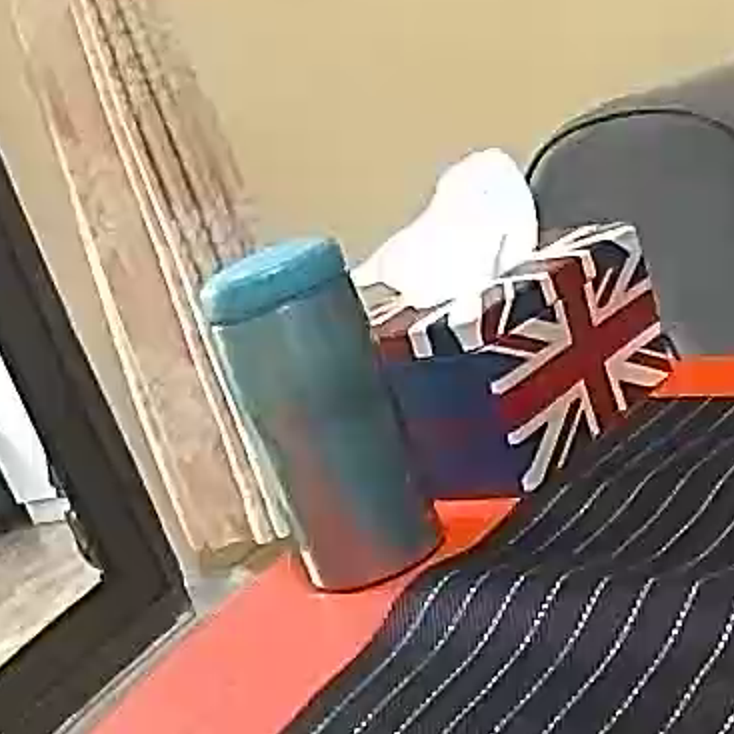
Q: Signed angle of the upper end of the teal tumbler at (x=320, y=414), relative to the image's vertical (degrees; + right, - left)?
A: -22
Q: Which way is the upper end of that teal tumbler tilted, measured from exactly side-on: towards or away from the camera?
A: Towards
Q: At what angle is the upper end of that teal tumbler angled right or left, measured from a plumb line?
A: 1 degree left
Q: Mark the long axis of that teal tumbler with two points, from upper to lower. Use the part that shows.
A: (x=254, y=252) and (x=388, y=578)
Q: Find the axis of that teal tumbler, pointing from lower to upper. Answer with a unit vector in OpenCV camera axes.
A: [-0.35, -0.91, -0.23]
